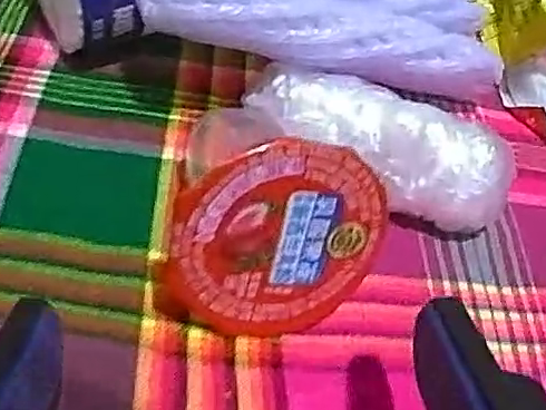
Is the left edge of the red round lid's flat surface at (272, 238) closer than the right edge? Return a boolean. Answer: true
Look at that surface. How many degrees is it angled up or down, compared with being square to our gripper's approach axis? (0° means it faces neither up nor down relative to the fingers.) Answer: down by 10°
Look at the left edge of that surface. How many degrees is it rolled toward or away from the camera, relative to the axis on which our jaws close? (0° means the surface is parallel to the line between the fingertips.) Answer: toward by 15°
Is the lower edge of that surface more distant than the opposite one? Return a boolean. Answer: true
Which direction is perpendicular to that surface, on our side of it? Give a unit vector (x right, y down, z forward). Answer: [0.31, 0.51, -0.80]
